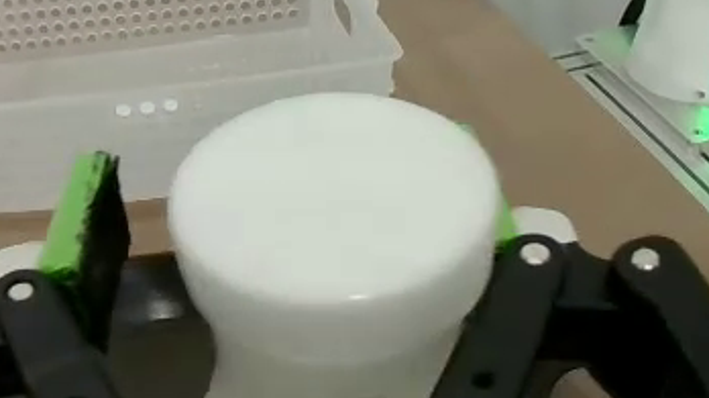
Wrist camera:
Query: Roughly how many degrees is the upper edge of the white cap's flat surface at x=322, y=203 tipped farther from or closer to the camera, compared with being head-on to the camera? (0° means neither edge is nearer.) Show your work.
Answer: Normal (right, down, forward): (-0.05, -0.72, -0.69)
Result: farther from the camera by 46 degrees
